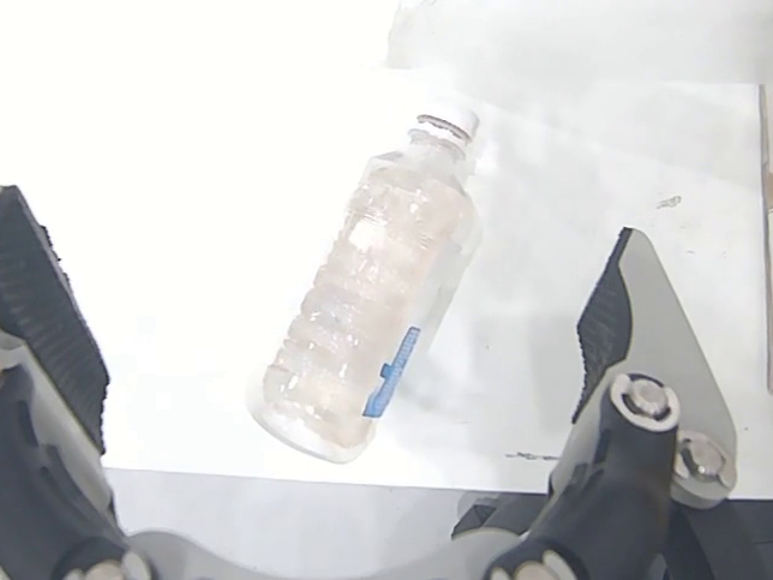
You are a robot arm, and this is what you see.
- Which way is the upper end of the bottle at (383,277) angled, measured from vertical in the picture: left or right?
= right
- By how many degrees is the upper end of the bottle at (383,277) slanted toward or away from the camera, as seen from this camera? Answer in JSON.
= {"direction": "away", "degrees": 2}
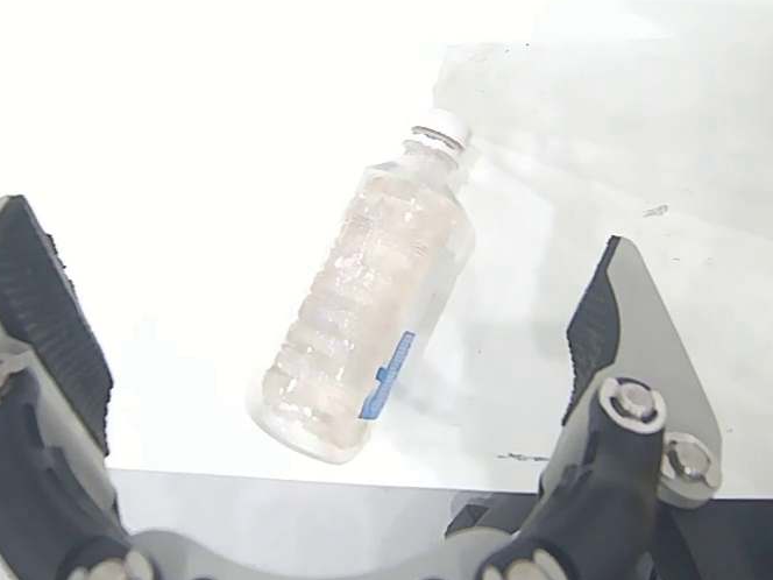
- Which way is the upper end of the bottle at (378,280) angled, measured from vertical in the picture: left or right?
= right
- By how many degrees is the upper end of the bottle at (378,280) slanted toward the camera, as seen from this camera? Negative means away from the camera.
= -18
